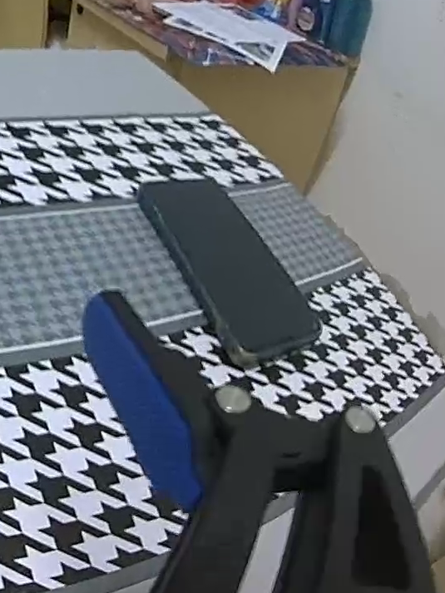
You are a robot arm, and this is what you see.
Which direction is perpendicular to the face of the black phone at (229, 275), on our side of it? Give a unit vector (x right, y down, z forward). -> (0.39, -0.66, -0.64)
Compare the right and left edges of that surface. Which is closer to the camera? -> Left.
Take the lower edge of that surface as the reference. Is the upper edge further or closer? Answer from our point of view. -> Further.
